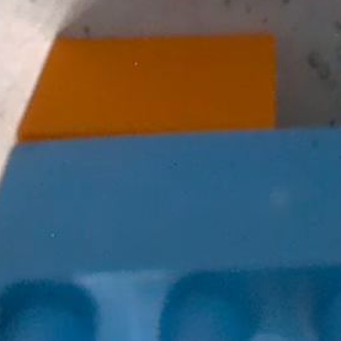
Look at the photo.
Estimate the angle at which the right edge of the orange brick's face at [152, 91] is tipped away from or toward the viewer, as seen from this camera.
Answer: 5° toward
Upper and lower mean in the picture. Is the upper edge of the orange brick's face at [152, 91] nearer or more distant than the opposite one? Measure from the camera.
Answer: more distant
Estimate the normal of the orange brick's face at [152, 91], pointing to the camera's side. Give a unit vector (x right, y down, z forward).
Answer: x=-0.04, y=-0.77, z=-0.63
